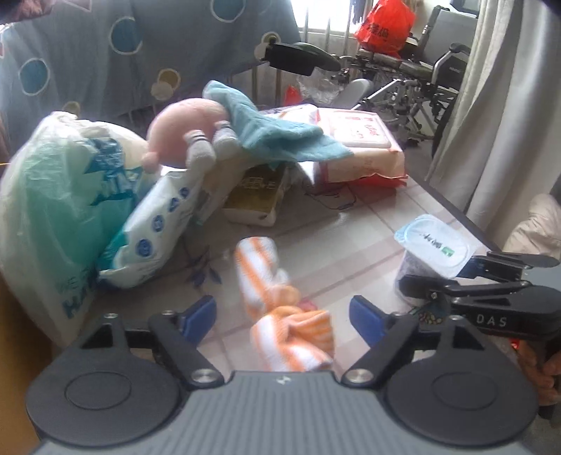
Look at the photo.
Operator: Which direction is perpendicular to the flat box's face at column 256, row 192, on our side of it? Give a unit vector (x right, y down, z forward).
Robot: [-0.10, -0.49, -0.87]
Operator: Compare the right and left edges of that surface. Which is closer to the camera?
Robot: right
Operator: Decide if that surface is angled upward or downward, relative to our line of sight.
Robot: up
